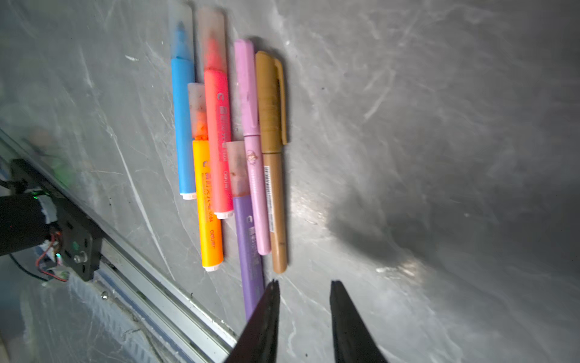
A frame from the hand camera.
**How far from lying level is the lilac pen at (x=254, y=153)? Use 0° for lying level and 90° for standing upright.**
3 degrees

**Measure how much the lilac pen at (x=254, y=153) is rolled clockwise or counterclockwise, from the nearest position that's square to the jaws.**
4 degrees CCW

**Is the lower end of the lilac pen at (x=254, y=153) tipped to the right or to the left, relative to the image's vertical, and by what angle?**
6 degrees right

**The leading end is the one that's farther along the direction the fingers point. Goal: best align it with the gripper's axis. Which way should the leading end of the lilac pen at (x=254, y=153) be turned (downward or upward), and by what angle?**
turn it 73 degrees down

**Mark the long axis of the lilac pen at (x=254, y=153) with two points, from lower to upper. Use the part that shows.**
(x=264, y=255) and (x=242, y=39)

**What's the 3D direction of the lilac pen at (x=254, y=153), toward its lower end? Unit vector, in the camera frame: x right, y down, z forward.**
[0.08, 0.98, 0.20]

